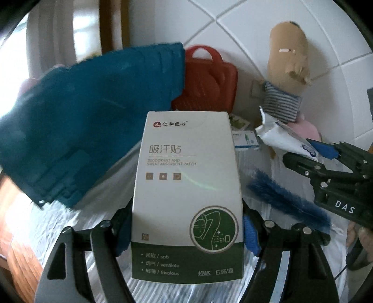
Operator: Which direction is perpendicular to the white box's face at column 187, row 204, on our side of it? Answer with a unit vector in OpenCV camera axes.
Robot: x=0.00, y=-0.50, z=-0.87
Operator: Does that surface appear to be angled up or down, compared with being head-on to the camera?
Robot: Up.
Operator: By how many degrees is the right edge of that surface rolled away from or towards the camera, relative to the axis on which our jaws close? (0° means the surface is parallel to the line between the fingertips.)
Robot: Towards the camera by 1°.
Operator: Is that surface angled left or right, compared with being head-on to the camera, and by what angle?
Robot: 0°.
